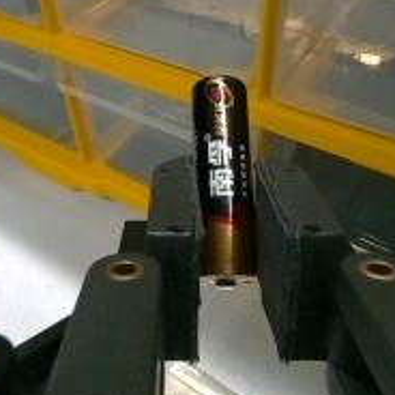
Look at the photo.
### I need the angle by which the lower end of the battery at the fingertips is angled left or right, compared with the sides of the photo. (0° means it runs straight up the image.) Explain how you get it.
Ends: lower (231, 284); upper (217, 76)
Result: Right by 4 degrees.

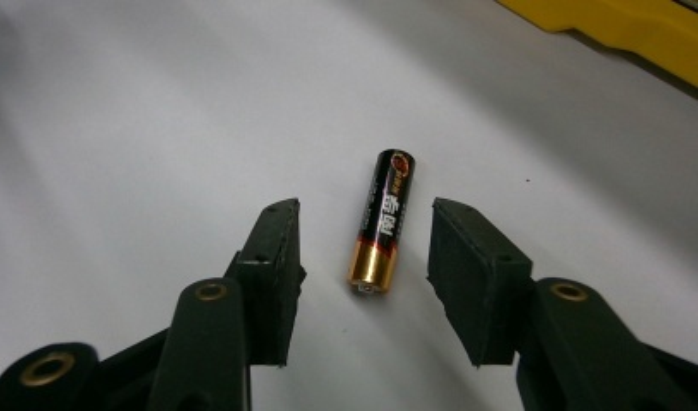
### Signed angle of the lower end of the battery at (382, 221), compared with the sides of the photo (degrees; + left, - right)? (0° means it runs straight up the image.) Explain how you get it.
Ends: lower (366, 293); upper (398, 149)
Result: 13

